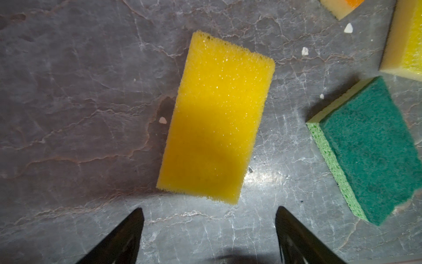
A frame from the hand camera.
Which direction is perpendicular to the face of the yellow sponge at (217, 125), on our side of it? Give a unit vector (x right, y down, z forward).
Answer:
x=0.14, y=0.09, z=-0.99
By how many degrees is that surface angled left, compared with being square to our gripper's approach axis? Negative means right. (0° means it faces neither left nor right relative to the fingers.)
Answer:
-7
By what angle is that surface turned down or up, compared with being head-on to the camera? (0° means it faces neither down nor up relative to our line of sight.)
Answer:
3 degrees down.
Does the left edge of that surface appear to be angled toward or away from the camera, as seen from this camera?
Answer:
Toward.
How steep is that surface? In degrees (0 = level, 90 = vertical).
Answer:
2 degrees.
